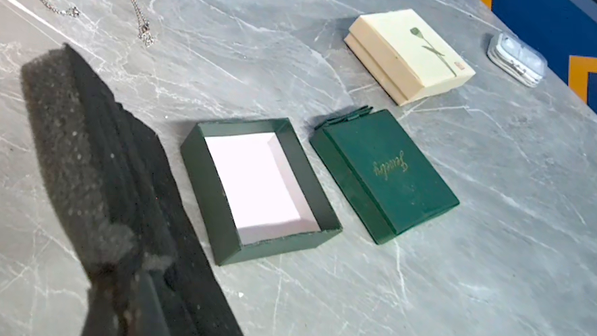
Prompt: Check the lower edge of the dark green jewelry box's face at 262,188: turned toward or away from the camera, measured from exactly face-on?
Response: Toward the camera.

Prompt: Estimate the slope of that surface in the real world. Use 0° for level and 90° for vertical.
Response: 1 degree.

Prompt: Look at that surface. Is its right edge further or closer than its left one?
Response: Further.

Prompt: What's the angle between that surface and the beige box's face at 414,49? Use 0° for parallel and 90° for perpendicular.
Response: 2 degrees.

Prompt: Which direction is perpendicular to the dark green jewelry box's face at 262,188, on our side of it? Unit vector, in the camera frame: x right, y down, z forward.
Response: x=0.55, y=-0.48, z=-0.69

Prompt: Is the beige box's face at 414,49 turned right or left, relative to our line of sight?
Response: Right.

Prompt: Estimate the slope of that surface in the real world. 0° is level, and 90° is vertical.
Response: 1 degree.

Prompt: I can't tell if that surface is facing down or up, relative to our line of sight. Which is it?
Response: Up.

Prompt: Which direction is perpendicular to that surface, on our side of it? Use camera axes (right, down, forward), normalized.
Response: x=0.52, y=-0.49, z=-0.70

